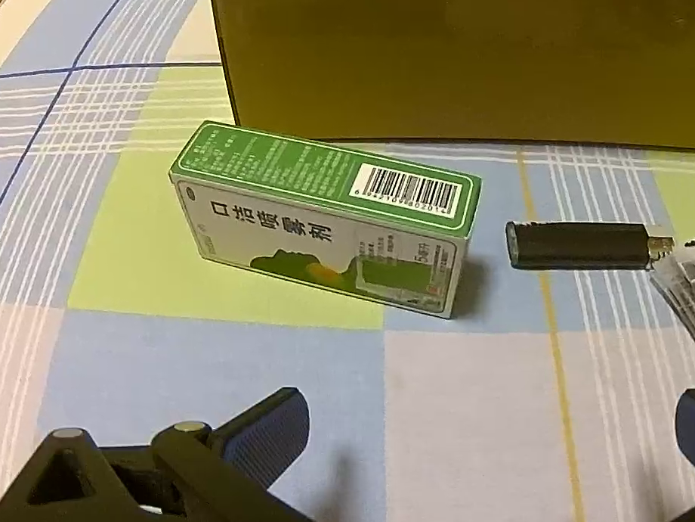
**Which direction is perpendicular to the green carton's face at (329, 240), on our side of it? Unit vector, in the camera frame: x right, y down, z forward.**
x=-0.29, y=0.78, z=-0.56

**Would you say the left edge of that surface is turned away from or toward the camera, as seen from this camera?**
away from the camera

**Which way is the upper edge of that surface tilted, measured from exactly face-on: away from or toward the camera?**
toward the camera

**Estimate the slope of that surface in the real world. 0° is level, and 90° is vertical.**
86°

